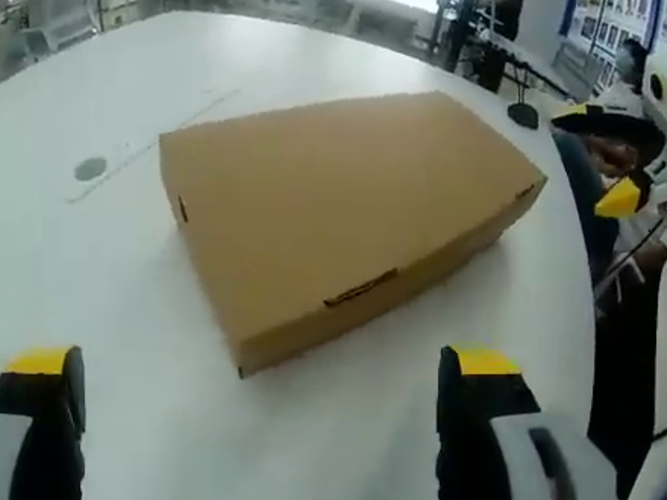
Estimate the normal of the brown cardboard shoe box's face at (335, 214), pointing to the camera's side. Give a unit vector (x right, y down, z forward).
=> [0.21, -0.59, -0.78]
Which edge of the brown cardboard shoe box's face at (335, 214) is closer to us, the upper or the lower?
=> the lower edge
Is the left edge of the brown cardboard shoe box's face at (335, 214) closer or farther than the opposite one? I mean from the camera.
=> closer
